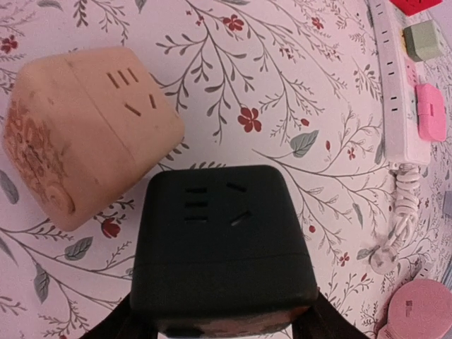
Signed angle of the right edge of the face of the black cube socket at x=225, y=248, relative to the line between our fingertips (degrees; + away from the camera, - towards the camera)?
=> 2
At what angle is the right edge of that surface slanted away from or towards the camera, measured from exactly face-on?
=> 3° away.
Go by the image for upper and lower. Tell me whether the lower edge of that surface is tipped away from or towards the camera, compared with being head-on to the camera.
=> Towards.
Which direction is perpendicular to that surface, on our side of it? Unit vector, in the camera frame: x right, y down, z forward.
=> (0.04, -0.71, -0.70)
